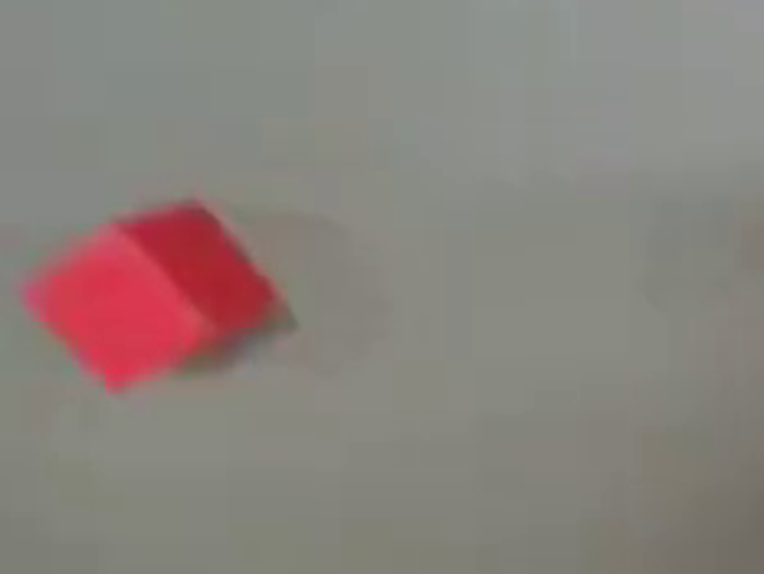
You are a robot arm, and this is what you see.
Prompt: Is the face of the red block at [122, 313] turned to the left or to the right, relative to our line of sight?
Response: left

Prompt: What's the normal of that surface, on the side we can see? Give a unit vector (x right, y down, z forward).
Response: [-0.41, 0.21, -0.89]

